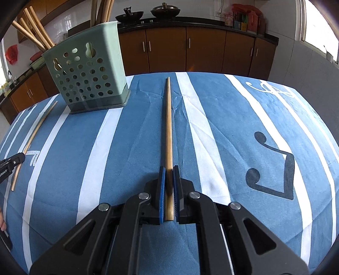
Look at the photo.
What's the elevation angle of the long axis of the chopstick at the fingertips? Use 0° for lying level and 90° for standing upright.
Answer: 0°
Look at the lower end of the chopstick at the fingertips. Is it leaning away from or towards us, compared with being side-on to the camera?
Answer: towards
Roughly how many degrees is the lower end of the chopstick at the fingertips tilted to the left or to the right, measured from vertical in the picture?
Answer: 0°
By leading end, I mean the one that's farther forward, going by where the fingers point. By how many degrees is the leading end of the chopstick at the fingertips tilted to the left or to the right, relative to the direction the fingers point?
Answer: left by 1°
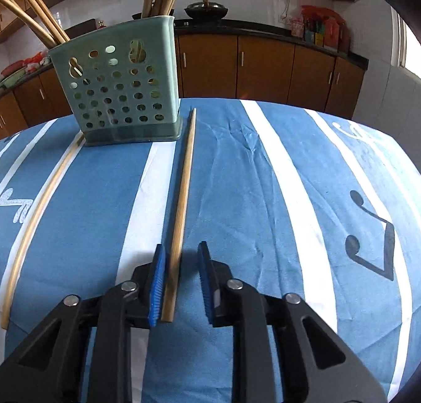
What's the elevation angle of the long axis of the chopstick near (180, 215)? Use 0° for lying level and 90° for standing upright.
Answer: 0°
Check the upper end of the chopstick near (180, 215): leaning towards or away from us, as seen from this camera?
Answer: away
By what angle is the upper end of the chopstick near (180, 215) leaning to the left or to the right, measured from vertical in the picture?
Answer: right by 8°
